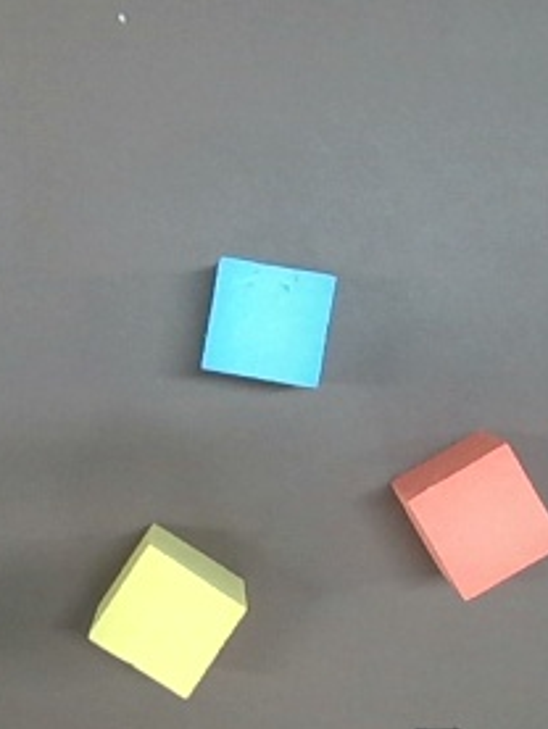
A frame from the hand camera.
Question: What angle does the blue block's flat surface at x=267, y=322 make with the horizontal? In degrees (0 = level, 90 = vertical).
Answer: 2 degrees

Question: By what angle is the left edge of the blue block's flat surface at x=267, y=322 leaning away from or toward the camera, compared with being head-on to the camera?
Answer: 4 degrees toward the camera

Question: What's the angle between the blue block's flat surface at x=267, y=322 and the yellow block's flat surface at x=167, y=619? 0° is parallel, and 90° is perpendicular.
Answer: 3 degrees

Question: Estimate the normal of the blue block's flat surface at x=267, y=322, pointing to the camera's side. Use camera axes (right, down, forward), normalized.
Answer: (0.08, 0.01, -1.00)

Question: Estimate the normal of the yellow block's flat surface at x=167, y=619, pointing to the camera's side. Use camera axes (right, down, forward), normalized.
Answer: (0.05, 0.05, -1.00)

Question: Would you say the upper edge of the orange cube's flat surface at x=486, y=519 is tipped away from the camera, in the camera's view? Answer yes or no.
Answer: no

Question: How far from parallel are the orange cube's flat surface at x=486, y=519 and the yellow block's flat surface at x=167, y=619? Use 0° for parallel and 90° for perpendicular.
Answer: 6 degrees

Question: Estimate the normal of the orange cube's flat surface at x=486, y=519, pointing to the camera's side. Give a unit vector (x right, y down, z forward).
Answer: (-0.06, 0.07, -1.00)

